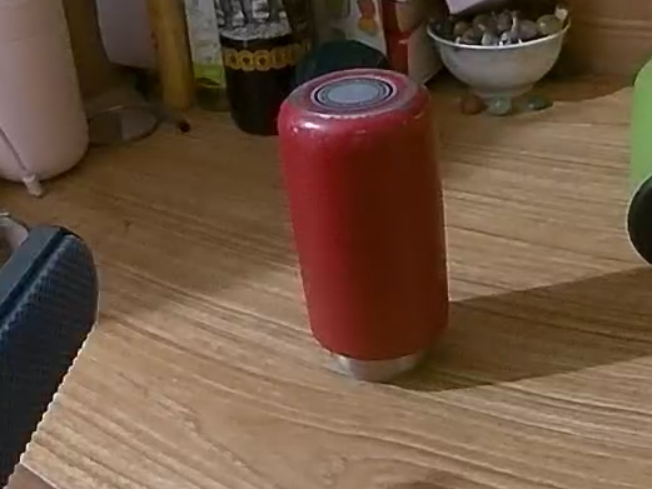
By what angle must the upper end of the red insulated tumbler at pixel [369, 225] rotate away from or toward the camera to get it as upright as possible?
turn it toward the camera by 3 deg
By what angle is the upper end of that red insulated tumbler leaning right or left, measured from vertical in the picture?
left by 7 deg
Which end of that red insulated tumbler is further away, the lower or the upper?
lower
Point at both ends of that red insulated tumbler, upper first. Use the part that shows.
[350, 70] and [389, 379]
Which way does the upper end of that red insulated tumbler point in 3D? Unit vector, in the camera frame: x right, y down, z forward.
x=-0.13, y=-0.85, z=-0.51
